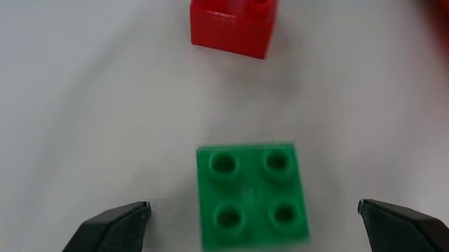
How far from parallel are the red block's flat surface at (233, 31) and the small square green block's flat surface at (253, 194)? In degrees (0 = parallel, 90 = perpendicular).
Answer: 88°
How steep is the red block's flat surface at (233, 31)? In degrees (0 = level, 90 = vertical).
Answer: 88°
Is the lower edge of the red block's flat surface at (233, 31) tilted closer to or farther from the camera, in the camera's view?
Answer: farther
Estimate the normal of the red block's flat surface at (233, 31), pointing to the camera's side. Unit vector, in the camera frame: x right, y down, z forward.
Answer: x=-0.15, y=0.86, z=-0.49
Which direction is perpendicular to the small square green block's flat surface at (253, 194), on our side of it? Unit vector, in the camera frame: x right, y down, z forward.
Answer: x=-0.03, y=-0.46, z=-0.89
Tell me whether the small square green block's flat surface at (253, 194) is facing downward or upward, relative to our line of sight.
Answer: up
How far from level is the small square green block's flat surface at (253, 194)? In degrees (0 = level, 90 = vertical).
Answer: 5°
